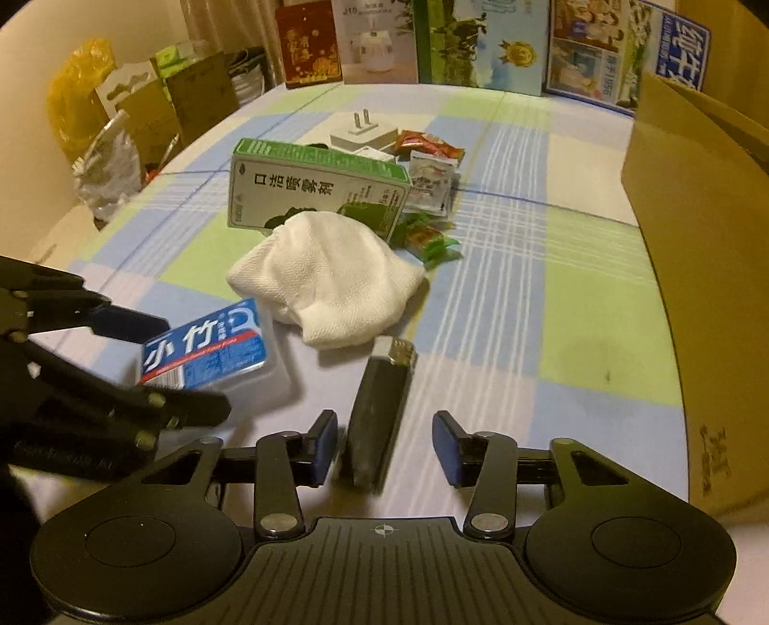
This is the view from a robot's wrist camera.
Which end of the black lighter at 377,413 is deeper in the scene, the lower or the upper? Upper.
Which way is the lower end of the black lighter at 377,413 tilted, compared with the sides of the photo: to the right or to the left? Left.
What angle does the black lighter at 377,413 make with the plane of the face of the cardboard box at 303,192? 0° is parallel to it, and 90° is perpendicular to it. 70°.
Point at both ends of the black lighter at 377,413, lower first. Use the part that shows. 358,488 and 396,337
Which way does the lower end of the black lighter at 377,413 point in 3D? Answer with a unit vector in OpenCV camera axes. (-0.22, 0.77, -0.60)
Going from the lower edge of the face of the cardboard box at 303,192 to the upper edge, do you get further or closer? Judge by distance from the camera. Closer.
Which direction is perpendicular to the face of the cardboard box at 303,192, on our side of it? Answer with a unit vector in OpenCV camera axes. (0.12, 0.71, -0.70)
